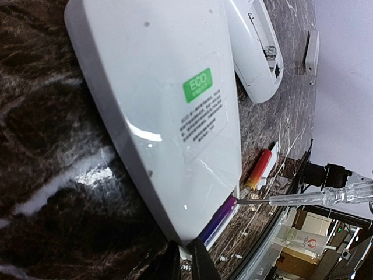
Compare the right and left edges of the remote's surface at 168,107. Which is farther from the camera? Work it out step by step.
Normal (right, down, forward): x=0.71, y=0.25, z=-0.66
Result: the right edge
